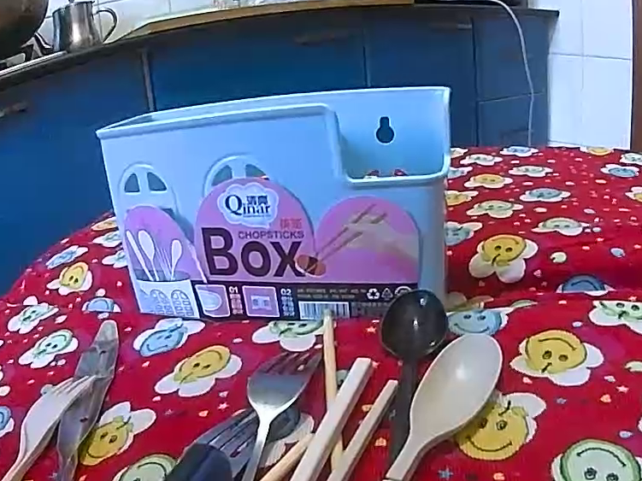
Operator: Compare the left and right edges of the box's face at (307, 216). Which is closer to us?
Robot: The right edge
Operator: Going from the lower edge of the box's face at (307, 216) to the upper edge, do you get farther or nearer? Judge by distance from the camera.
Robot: Nearer
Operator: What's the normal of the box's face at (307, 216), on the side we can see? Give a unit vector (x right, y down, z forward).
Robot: [-0.19, 0.36, -0.91]
